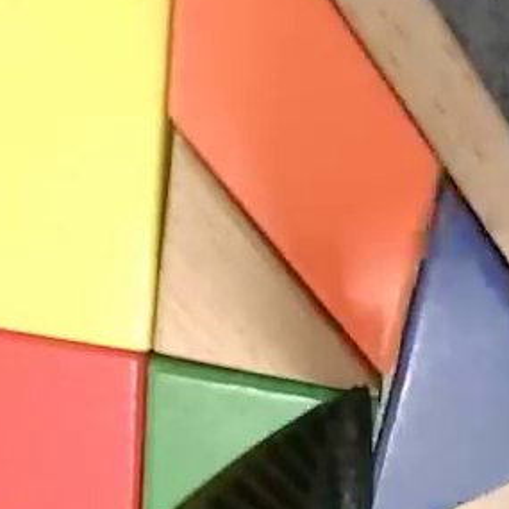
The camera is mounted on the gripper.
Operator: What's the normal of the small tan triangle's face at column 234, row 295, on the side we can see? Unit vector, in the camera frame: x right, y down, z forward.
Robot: (-0.20, 0.43, -0.88)
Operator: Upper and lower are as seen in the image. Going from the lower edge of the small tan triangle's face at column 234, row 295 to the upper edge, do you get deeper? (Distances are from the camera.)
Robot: No.
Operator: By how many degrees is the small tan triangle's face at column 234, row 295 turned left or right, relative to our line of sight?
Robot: Left by 14 degrees.
